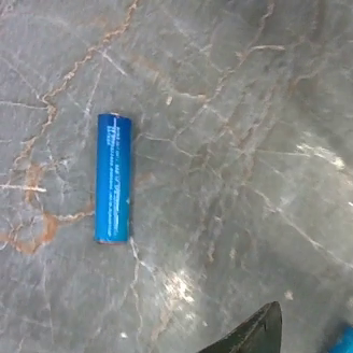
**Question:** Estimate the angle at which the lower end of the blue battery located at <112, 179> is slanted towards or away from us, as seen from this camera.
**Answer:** 1 degree away from us

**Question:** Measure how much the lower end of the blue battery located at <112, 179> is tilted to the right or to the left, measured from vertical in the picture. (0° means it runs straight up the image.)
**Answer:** 1 degree to the left

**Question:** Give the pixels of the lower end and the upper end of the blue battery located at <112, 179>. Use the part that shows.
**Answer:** <111, 243> and <114, 114>

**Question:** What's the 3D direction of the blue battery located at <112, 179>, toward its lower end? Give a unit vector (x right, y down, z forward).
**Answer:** x=-0.07, y=1.00, z=0.00

